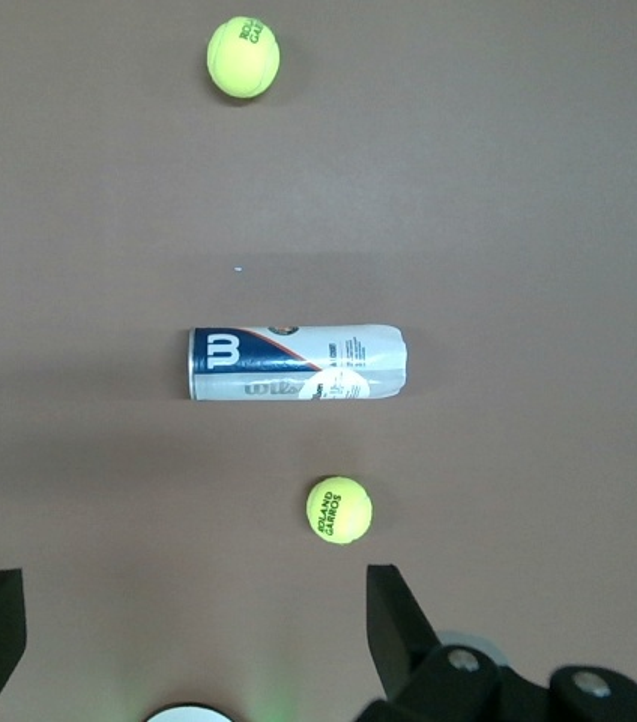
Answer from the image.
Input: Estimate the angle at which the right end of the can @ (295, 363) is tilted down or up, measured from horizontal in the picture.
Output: 1° up
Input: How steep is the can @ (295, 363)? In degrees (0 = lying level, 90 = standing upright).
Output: 3°
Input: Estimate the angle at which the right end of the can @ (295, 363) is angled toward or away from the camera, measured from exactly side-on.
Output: 8° away from the camera
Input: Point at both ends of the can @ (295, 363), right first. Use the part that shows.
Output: (406, 360) and (188, 365)
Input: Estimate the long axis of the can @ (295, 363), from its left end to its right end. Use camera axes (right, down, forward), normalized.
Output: [0.99, -0.02, 0.17]
